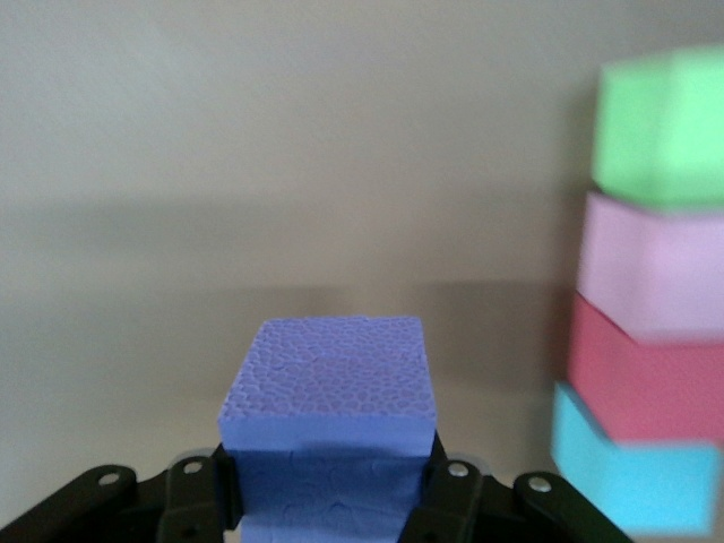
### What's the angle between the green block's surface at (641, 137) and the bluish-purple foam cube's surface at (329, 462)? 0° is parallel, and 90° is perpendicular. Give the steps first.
Normal (right, down, forward): x=-1.00, y=0.09, z=-0.01
Other normal: x=-0.03, y=0.29, z=-0.96
Result: 86°

